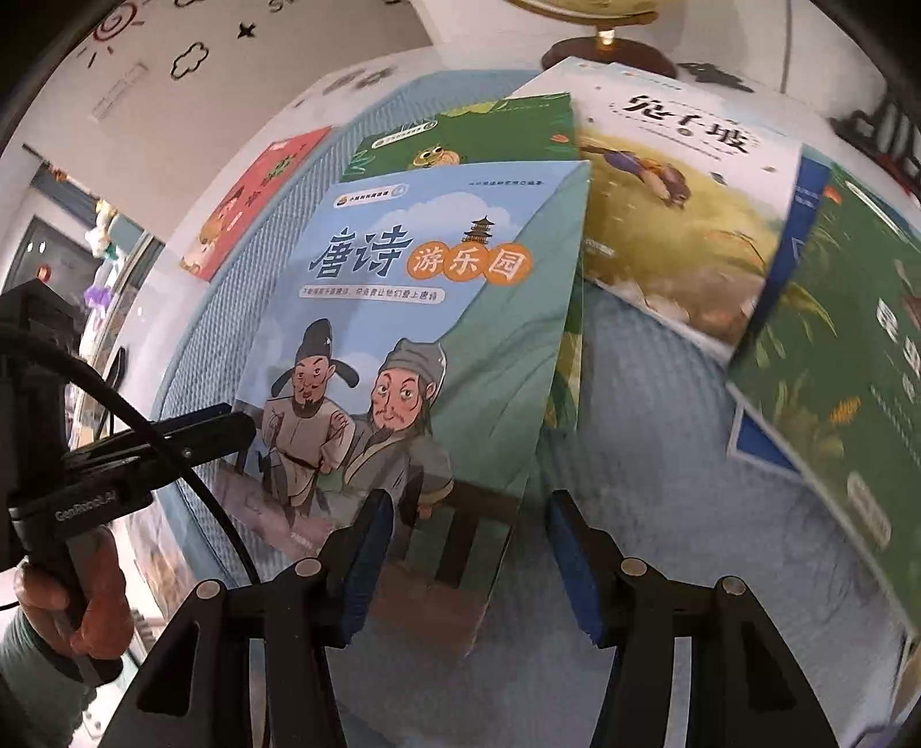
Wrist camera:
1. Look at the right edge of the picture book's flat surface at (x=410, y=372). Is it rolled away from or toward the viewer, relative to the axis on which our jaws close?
Toward the viewer.
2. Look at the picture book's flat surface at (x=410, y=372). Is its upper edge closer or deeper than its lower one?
Deeper.
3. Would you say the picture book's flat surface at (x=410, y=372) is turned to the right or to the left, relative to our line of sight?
To the left.
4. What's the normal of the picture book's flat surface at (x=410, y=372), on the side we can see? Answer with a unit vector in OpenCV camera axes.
[-0.37, -0.29, -0.88]
